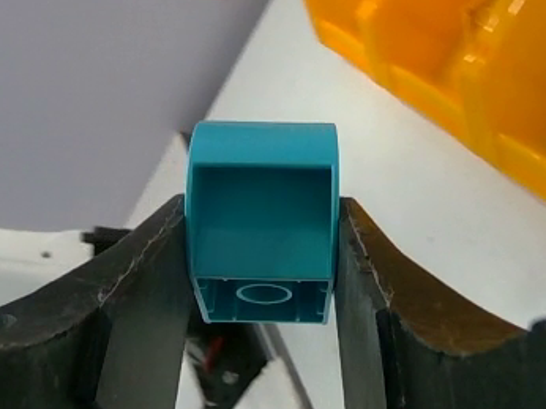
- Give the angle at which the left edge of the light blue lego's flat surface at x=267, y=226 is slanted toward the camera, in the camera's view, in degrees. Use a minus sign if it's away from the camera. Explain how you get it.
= Normal (right, down, forward): [-0.03, -0.09, -1.00]
Result: -2
